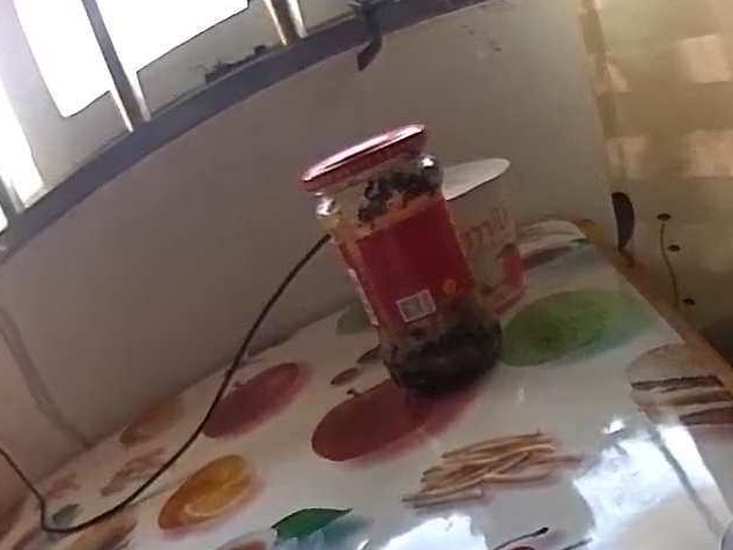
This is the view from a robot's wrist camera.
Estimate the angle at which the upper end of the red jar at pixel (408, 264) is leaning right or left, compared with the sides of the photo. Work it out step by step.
Ends: upper (363, 141); lower (455, 388)
Result: Left by 20°.
